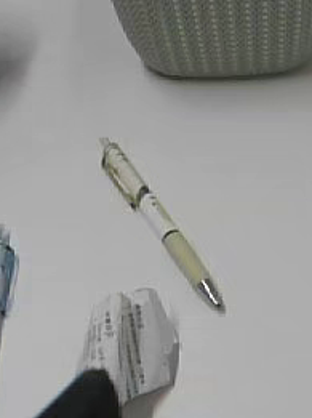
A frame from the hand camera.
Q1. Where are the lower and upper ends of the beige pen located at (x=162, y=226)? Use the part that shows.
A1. (x=224, y=308) and (x=98, y=140)

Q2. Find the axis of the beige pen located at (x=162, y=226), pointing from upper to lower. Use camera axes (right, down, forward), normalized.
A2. x=0.45, y=0.61, z=-0.66

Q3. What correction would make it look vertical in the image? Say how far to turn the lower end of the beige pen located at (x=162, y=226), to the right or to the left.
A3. Turn it to the left by 37°.

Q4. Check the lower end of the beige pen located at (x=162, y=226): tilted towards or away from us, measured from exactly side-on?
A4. Towards us.

